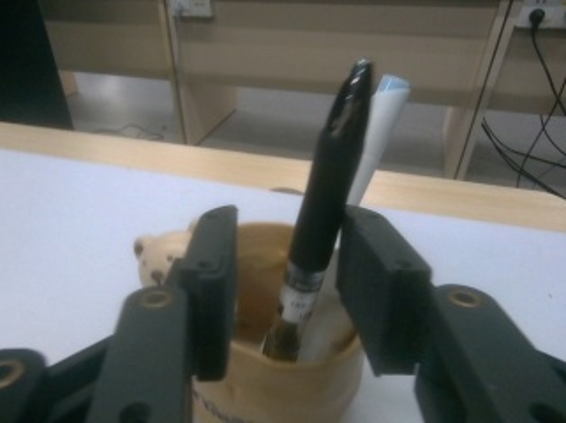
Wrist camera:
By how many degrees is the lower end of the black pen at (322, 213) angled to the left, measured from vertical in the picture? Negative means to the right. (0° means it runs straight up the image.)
16

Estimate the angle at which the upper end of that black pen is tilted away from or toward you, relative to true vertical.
9 degrees away

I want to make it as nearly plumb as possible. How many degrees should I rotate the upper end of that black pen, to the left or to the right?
Turn it 10 degrees left

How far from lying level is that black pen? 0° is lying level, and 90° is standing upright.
77 degrees

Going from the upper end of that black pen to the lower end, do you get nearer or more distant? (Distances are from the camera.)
More distant

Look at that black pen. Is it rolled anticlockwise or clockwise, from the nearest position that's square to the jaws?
Clockwise

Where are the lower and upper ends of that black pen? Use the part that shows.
(280, 360) and (366, 60)

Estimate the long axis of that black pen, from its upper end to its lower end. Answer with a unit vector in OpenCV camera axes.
x=-0.20, y=0.88, z=0.44

